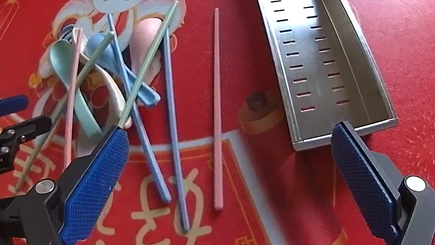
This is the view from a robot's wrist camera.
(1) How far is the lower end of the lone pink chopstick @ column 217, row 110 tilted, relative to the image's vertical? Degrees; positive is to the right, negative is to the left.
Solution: 1
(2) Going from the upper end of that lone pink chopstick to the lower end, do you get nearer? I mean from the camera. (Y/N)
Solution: Y
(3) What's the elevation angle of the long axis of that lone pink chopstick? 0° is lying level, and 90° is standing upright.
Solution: 1 degree.
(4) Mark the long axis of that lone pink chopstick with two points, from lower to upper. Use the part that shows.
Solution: column 218, row 211 and column 216, row 7
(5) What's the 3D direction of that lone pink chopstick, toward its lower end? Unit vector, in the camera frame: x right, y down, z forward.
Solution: x=0.01, y=0.94, z=-0.34
